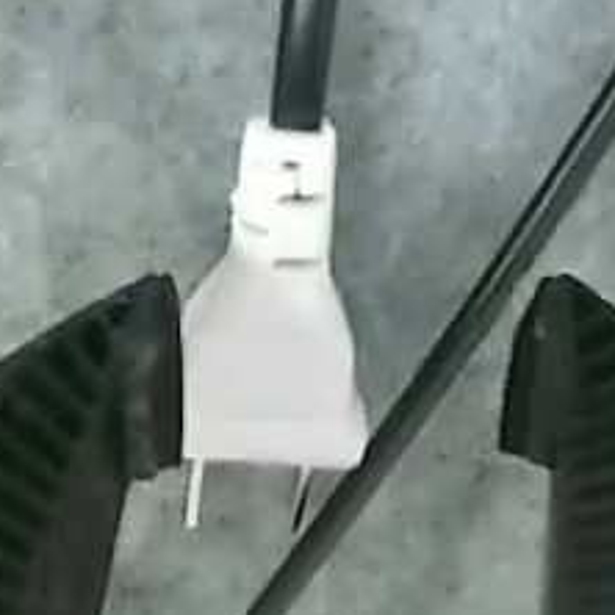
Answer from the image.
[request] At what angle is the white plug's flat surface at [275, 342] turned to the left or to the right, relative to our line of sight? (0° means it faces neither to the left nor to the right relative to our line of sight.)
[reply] 7 degrees to the right
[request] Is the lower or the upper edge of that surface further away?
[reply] the lower edge
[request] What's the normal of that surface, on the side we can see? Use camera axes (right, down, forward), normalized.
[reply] [0.14, 0.38, -0.91]
